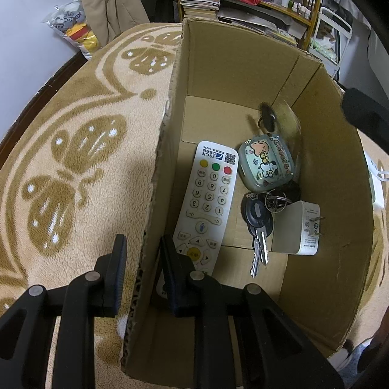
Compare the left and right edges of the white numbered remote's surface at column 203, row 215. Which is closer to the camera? The left edge.
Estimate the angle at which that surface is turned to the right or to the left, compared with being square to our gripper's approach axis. To the left by 11°.
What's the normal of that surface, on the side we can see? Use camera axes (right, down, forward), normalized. (0.11, -0.23, -0.97)
